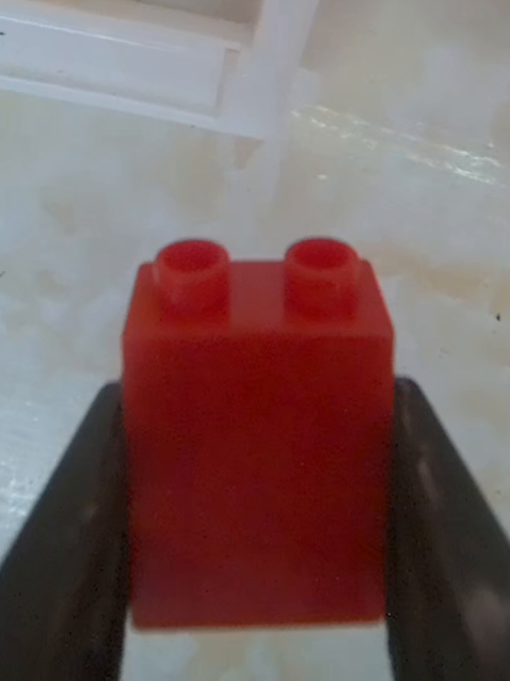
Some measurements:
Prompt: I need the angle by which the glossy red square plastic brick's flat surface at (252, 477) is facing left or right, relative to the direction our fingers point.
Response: right by 1 deg

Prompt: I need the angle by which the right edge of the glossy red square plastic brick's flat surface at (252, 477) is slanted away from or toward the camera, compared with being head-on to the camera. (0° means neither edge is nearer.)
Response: away from the camera by 2 deg

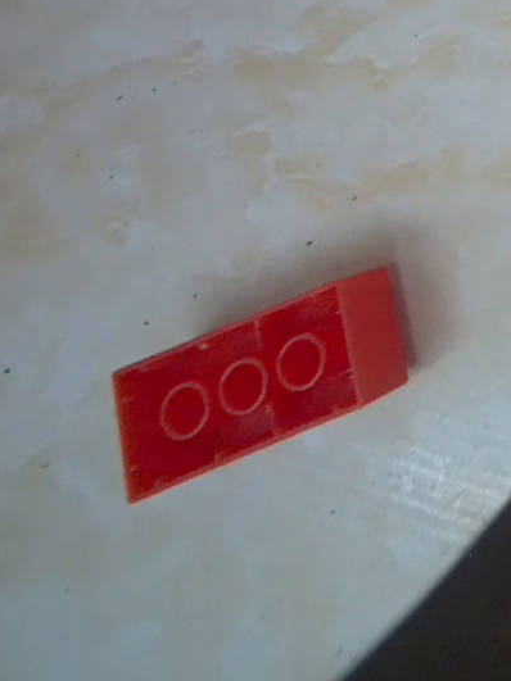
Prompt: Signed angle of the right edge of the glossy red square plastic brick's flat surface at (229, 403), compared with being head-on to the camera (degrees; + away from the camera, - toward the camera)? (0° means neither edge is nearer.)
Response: -39

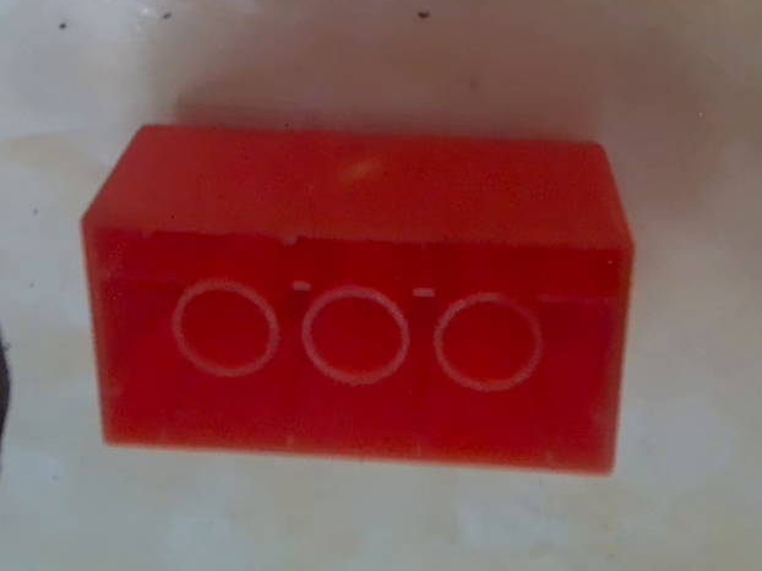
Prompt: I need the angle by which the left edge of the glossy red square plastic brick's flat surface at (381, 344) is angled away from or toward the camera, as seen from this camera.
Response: away from the camera by 6 deg

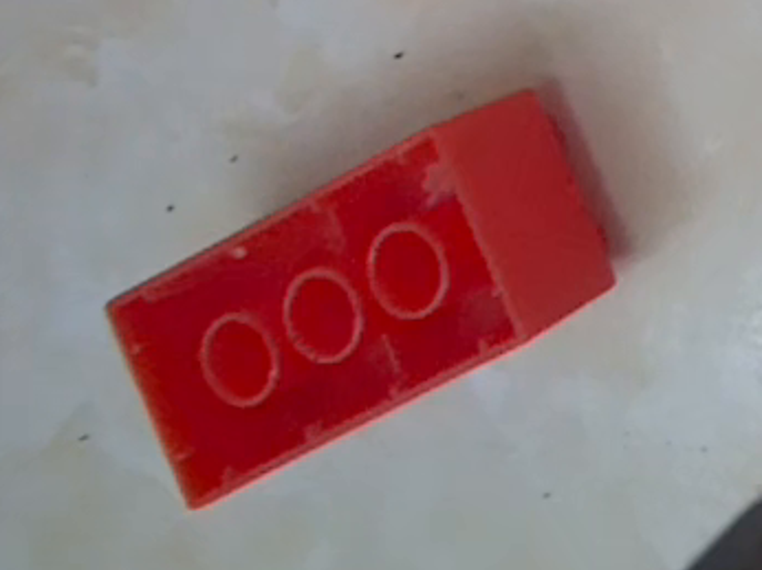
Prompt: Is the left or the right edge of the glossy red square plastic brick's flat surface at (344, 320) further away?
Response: the left edge

